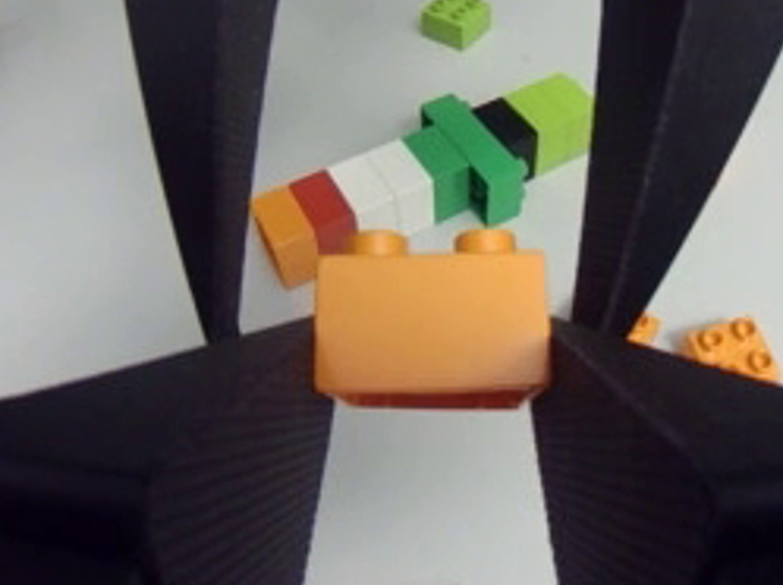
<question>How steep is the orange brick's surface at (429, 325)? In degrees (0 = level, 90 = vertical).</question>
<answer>25°</answer>
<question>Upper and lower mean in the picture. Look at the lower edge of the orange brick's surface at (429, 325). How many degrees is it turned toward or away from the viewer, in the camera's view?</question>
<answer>6° toward the viewer</answer>
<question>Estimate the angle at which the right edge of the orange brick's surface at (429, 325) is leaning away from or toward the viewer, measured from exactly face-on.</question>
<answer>2° toward the viewer</answer>
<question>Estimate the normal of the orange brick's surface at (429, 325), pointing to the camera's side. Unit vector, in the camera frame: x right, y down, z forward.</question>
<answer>[-0.08, -0.15, -0.99]</answer>
